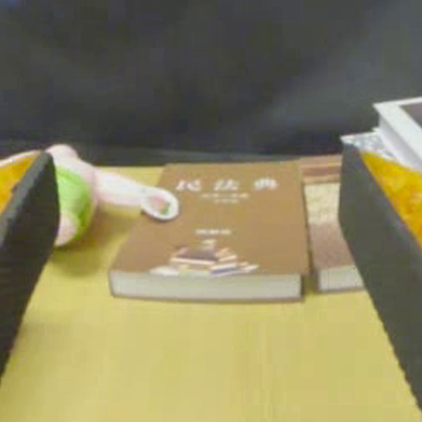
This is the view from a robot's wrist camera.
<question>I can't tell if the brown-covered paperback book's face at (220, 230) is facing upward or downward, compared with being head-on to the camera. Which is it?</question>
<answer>up</answer>
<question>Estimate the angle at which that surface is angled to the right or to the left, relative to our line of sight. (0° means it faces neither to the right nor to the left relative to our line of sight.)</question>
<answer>6° left</answer>
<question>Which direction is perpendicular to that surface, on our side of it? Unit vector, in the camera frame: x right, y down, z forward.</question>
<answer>(-0.06, -0.84, -0.54)</answer>
